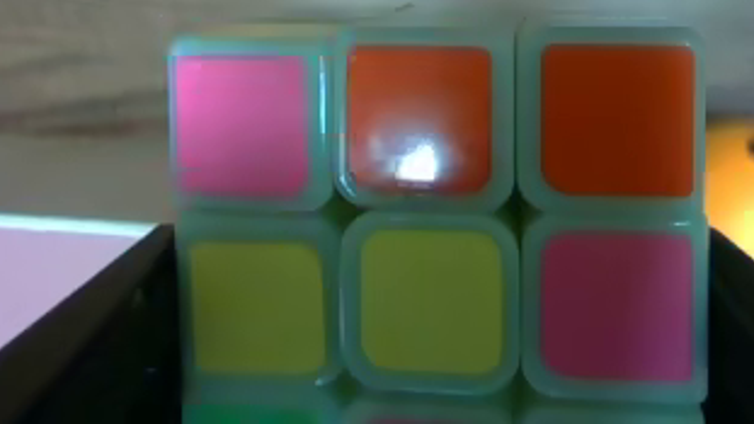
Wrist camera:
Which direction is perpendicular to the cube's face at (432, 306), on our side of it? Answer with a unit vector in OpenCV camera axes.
[-0.17, 0.29, -0.94]
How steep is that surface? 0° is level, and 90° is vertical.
1 deg
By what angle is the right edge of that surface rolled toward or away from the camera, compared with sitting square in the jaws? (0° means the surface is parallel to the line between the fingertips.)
6 deg toward
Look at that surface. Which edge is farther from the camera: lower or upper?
Lower
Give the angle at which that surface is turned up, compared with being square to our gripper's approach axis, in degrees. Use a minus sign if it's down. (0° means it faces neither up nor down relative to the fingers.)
23
